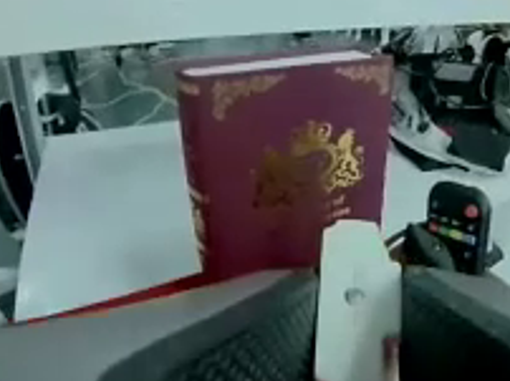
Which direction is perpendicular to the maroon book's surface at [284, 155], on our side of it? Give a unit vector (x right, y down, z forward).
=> (0.33, 0.48, -0.81)
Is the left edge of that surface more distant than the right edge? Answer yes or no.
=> no
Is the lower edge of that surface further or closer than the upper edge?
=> further
